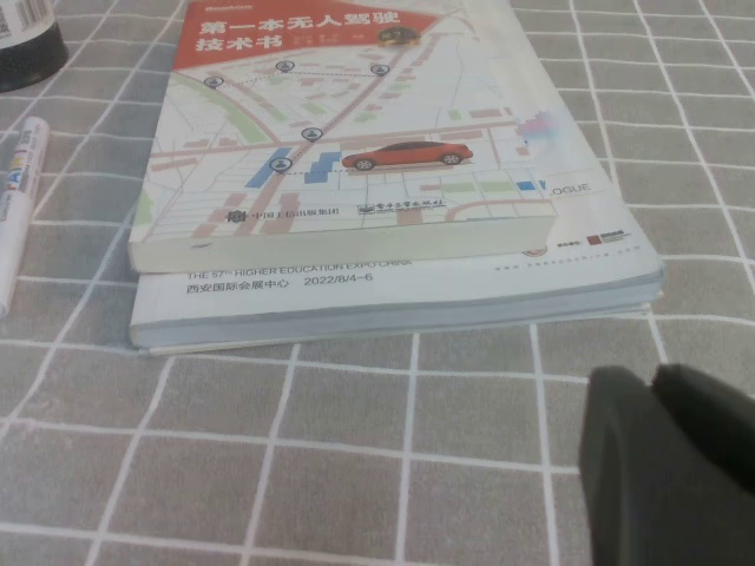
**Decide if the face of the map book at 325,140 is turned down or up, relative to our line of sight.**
up

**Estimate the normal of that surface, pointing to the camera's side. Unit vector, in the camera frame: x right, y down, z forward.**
x=-0.01, y=-0.73, z=-0.69

